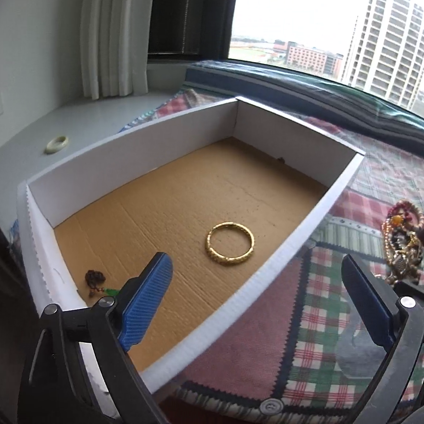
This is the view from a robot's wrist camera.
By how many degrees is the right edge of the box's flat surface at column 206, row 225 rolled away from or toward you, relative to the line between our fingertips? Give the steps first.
Normal (right, down, forward): x=0.02, y=-0.68, z=-0.73
Line between the fingertips: x=0.98, y=0.01, z=-0.18
Result: 8° away from me
